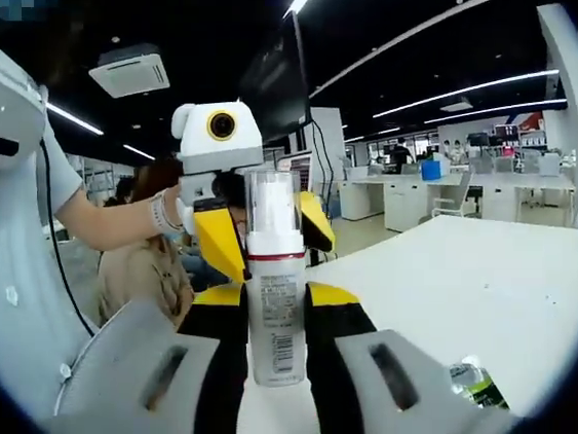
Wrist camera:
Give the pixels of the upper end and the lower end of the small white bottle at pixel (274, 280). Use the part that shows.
(269, 171) and (281, 385)

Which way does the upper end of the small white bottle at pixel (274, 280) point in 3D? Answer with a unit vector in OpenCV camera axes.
[-0.06, -1.00, 0.06]

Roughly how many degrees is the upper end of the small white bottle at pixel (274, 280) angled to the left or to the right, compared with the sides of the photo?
Left by 3°.

